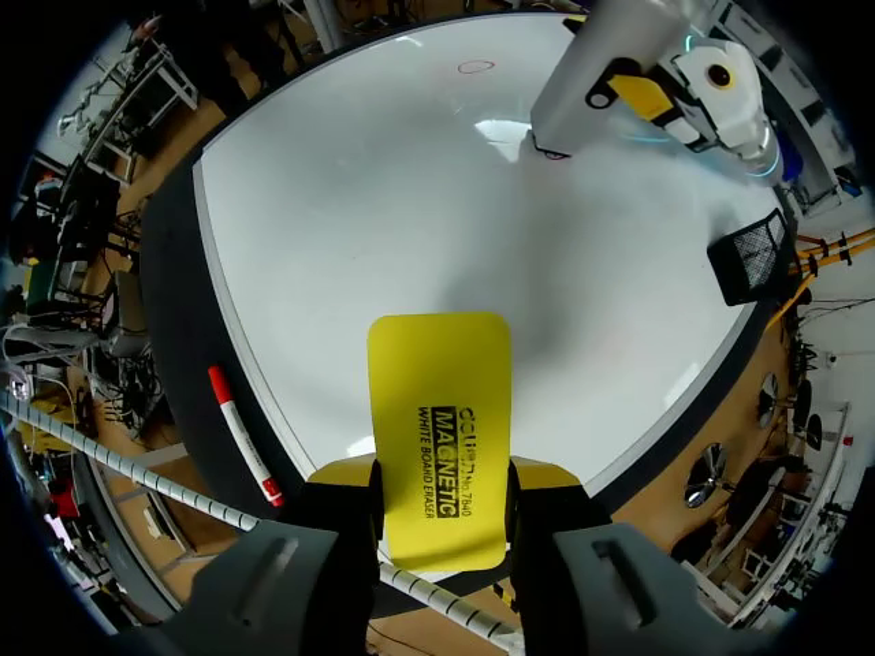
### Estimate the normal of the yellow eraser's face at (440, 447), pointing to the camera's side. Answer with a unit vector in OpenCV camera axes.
x=-0.02, y=-0.10, z=-1.00

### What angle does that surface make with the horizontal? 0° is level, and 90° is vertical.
2 degrees

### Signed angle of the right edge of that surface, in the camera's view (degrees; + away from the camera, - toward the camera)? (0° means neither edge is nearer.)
0

